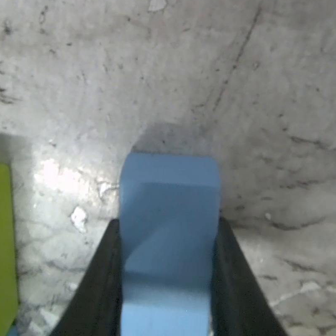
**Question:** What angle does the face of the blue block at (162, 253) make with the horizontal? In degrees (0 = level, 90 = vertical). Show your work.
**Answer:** Normal (right, down, forward): (-0.02, 0.44, -0.90)
Up: (-0.09, 0.50, -0.86)
Result: 5 degrees

